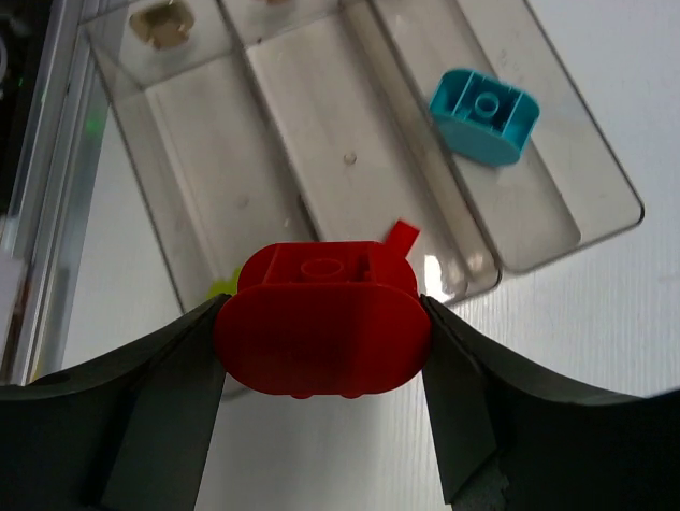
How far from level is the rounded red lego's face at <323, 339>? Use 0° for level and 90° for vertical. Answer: 34°
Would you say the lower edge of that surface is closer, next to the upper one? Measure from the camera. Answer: no
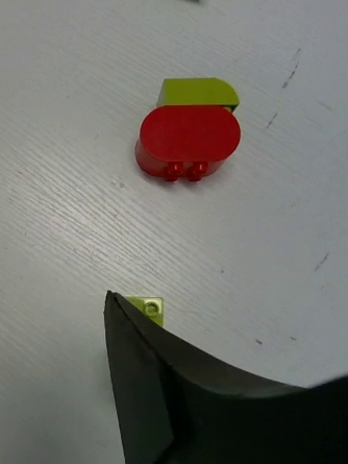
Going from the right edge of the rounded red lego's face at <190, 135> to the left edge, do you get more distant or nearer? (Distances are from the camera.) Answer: nearer
